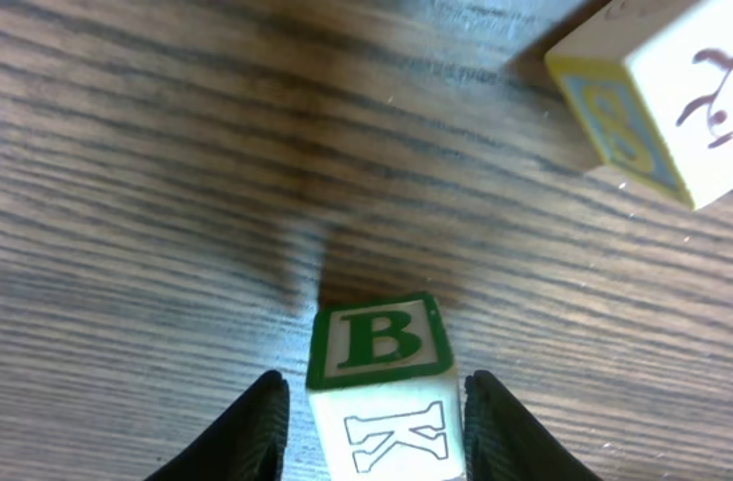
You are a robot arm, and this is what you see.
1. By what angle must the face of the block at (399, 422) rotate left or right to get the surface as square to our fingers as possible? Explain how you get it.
Normal (right, down, forward): (0.00, 0.30, -0.95)
Fingers: (0.01, -0.44, 0.90)
Result: turn it 1 deg left
